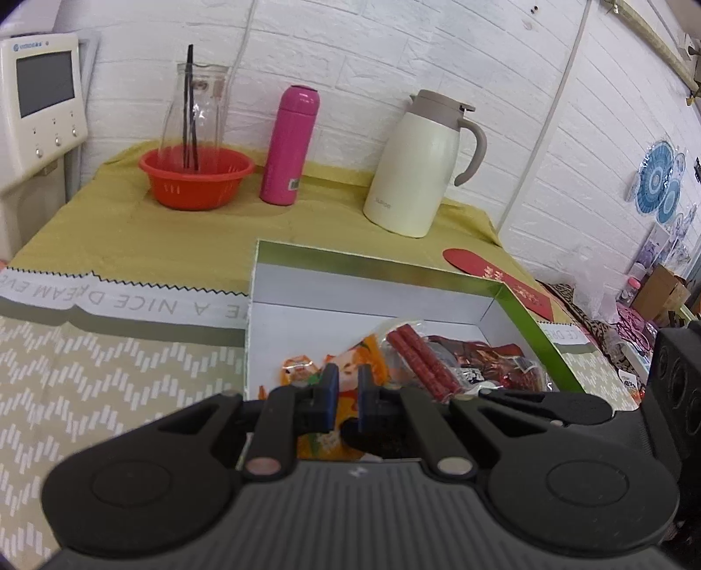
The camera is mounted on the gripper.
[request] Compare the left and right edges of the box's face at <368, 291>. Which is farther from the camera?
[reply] The right edge
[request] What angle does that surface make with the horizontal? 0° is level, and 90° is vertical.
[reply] 89°
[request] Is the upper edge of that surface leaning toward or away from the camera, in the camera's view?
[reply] Toward the camera
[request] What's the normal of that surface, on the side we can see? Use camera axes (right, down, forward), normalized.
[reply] [0.18, 0.57, -0.80]
